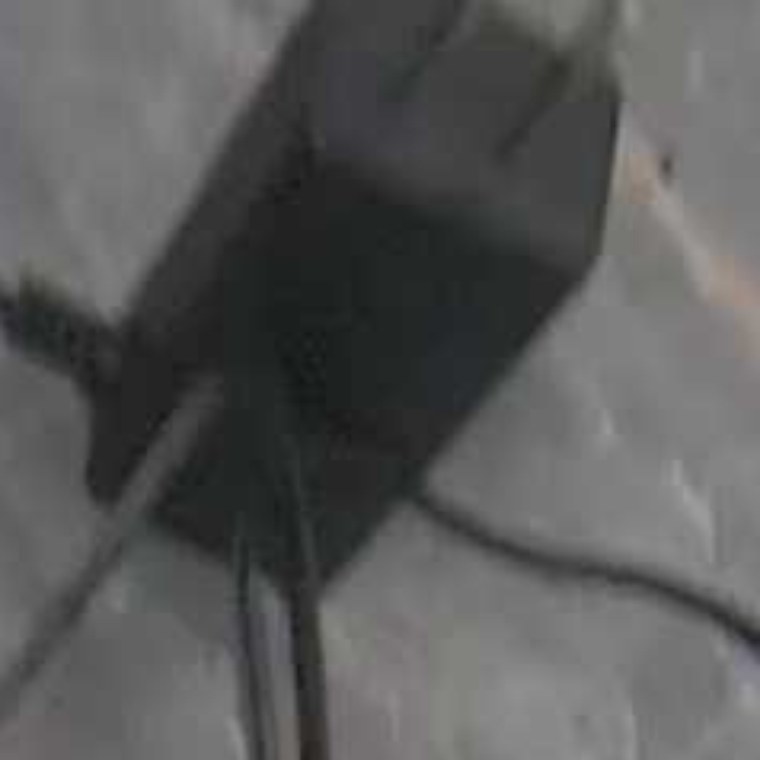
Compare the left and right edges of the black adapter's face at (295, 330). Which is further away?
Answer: left
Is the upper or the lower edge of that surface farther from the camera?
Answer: lower
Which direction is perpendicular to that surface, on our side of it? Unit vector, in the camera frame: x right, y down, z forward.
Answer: x=-0.24, y=0.59, z=-0.77
